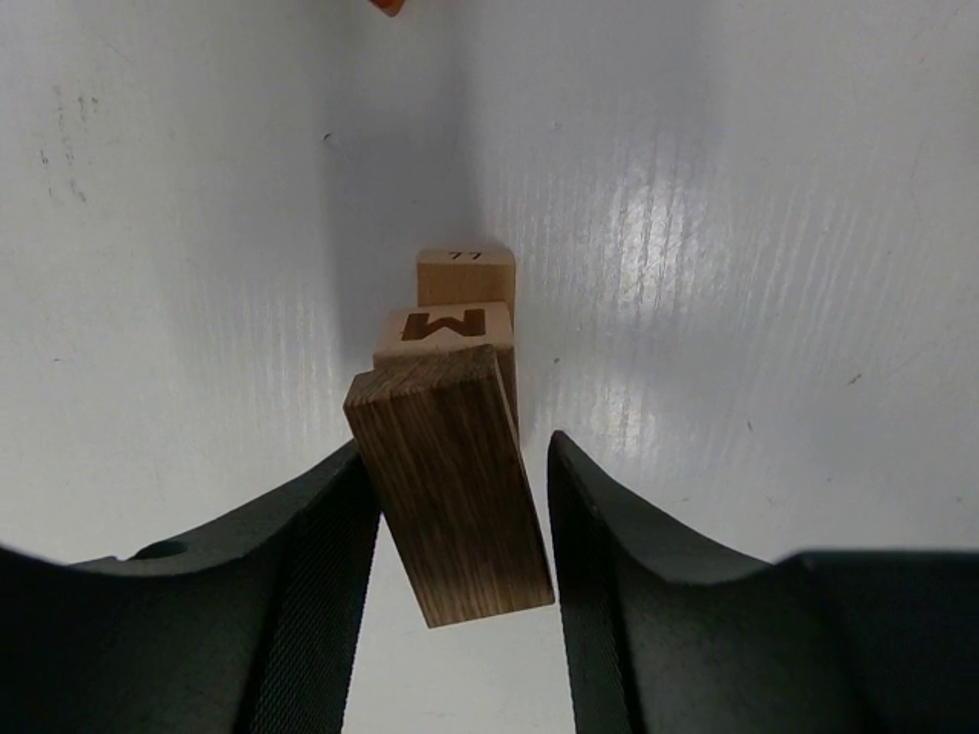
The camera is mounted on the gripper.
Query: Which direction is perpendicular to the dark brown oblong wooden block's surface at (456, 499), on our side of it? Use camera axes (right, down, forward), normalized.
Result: (0.02, 0.39, -0.92)
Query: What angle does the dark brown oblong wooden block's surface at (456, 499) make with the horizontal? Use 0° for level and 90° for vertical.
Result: 2 deg
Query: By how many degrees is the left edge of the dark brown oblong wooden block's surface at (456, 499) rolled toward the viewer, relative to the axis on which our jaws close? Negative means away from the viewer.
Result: 1
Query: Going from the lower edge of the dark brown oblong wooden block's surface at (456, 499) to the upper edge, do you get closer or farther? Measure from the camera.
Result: closer
